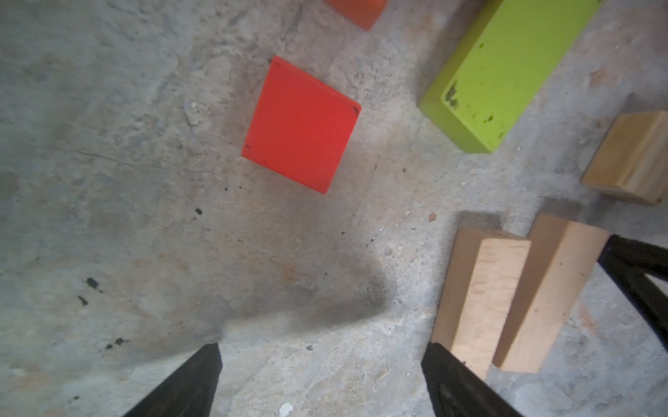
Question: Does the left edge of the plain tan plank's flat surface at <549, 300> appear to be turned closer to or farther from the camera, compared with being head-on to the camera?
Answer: closer to the camera

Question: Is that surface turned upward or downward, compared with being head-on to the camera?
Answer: downward

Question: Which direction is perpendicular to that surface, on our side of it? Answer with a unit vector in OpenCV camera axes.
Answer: [0.18, 0.22, -0.96]

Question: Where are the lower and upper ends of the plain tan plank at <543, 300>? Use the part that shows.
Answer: <510, 375> and <578, 222>

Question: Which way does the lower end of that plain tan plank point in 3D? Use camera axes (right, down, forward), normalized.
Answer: [-0.21, 0.96, 0.16]

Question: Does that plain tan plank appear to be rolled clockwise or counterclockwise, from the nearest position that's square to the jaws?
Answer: clockwise

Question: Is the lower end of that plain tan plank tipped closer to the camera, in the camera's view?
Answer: no

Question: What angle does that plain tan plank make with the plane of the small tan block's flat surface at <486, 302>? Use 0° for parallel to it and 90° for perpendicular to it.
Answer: 2°

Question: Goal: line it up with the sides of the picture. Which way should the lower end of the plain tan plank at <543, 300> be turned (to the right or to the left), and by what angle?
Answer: turn it to the right by 24°

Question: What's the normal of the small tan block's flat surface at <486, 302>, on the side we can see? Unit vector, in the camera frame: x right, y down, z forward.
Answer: [0.17, 0.23, -0.96]

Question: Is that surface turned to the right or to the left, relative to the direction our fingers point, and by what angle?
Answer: to the right by 6°

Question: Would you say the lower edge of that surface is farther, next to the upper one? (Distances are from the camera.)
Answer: yes

